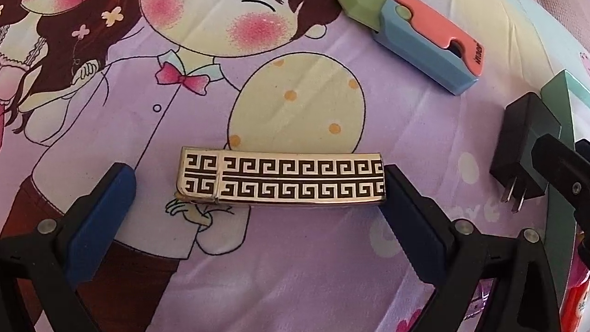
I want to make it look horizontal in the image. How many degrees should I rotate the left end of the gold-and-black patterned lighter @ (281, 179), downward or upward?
Turn it down by 2°
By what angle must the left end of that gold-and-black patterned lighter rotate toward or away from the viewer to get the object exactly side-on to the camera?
Turn it away from the viewer by 8°
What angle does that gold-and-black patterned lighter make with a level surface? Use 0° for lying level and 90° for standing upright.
2°
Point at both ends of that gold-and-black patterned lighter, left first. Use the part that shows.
(178, 170) and (385, 179)
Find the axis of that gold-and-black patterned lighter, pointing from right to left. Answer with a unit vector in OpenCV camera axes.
x=-0.99, y=-0.05, z=-0.16
